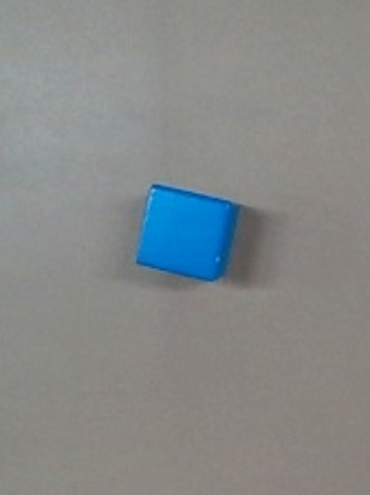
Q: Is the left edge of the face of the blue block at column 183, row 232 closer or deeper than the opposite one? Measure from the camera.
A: deeper
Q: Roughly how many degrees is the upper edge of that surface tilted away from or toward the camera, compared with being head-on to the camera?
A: toward by 1°
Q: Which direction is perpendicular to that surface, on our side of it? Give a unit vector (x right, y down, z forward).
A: x=-0.20, y=0.03, z=-0.98
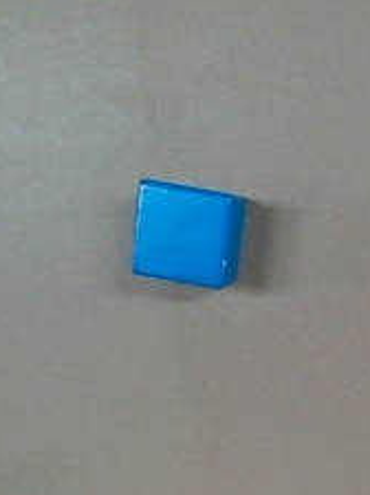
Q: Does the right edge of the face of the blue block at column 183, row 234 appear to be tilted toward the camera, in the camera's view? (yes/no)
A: yes
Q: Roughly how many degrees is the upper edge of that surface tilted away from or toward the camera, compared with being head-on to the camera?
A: toward by 1°
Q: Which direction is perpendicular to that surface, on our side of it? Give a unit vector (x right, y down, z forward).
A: x=-0.23, y=0.04, z=-0.97
